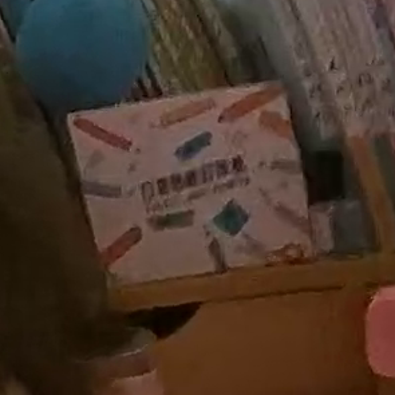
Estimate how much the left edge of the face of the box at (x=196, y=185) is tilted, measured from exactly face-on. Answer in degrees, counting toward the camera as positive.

7

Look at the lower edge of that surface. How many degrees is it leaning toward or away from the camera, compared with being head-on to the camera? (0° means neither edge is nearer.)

toward by 1 degree

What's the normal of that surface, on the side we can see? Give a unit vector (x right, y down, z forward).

(0.12, 0.00, -0.99)

